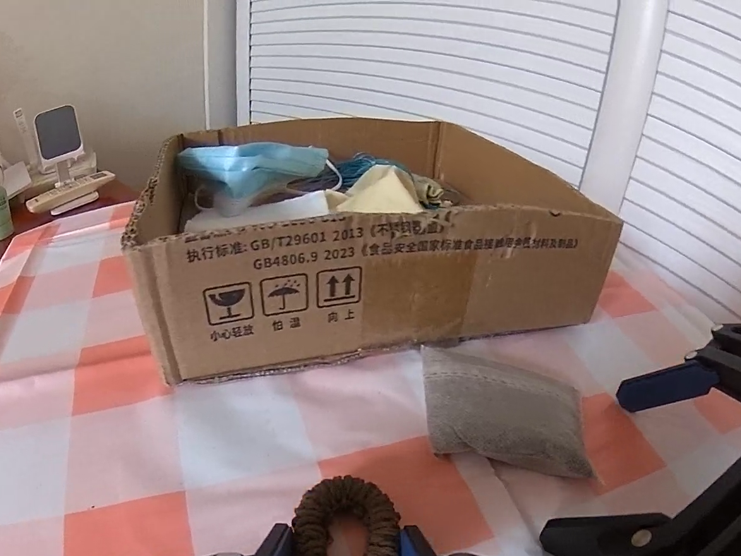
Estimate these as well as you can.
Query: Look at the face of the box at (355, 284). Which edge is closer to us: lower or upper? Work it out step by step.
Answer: Normal (right, down, forward): (0.30, 0.50, -0.81)
Result: Upper
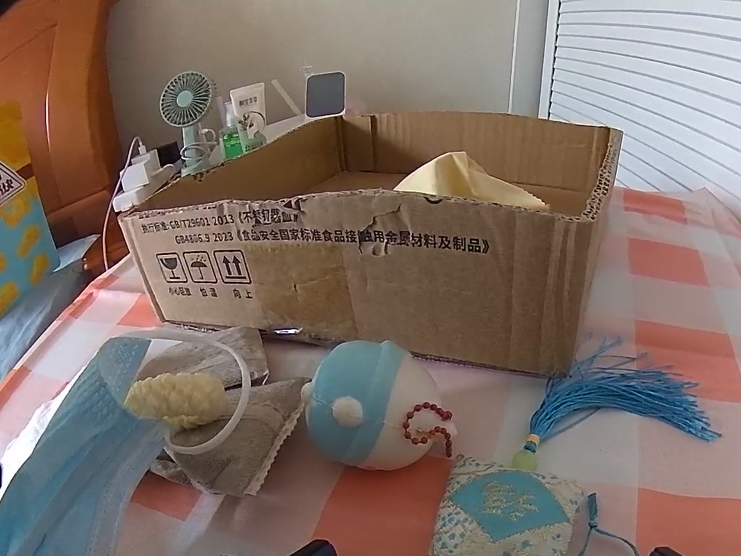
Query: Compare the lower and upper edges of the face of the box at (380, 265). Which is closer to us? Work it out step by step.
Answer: Normal (right, down, forward): (-0.42, 0.48, -0.77)
Result: Upper
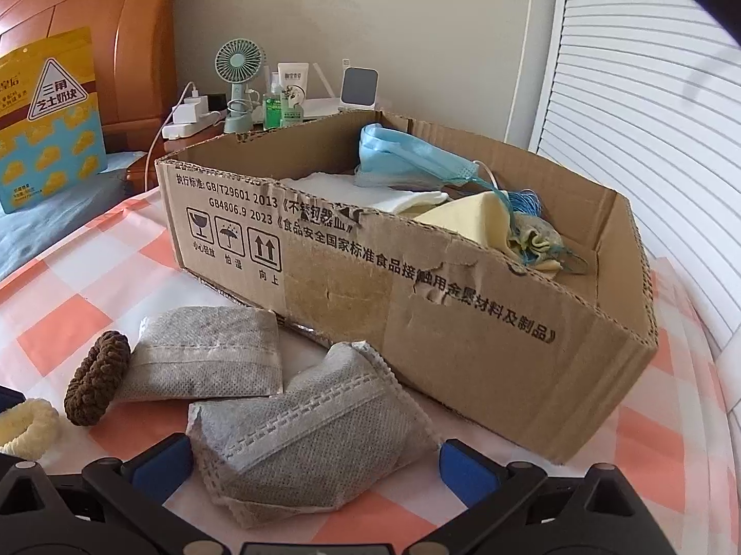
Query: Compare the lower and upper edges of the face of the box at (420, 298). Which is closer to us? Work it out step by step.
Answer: Normal (right, down, forward): (-0.51, 0.43, -0.74)
Result: Upper
